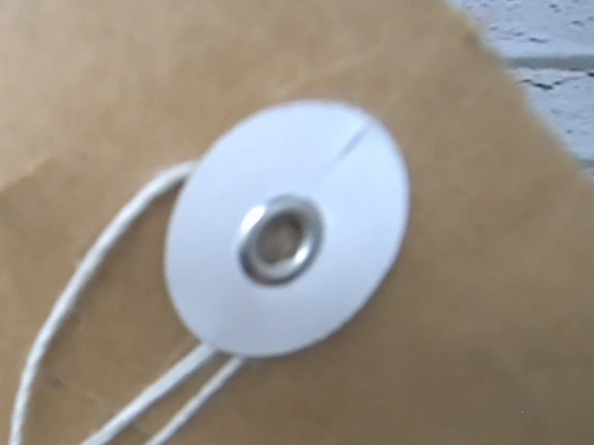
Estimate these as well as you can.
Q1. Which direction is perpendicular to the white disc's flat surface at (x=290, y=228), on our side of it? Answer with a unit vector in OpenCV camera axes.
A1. [0.36, 0.15, -0.92]

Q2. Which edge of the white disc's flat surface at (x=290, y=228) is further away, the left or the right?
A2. right

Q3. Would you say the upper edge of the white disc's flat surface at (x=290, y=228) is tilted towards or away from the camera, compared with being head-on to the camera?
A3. towards

